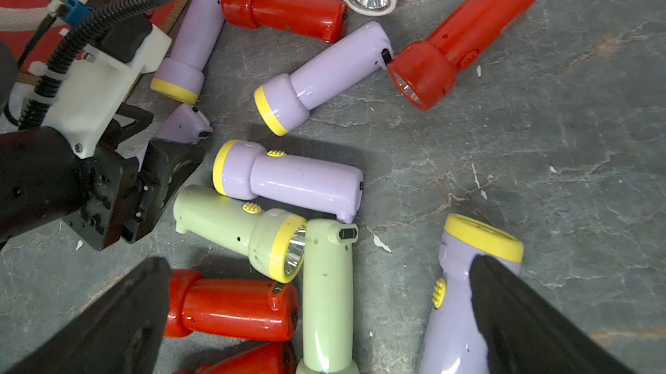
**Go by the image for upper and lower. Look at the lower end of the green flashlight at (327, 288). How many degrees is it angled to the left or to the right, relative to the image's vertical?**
0 deg

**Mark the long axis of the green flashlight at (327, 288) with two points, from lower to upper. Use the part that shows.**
(327, 373) and (326, 218)

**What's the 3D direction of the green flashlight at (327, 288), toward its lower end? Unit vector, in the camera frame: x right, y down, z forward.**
[0.01, 1.00, 0.01]

